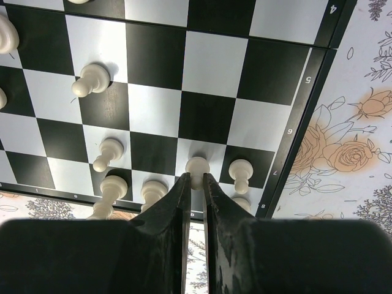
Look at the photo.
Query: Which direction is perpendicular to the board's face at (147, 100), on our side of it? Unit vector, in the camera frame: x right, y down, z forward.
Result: (-0.10, 0.52, -0.85)
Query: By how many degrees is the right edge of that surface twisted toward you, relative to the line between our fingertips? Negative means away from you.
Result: 5
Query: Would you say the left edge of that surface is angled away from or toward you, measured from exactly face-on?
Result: Away
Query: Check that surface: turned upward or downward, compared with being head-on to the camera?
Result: Down
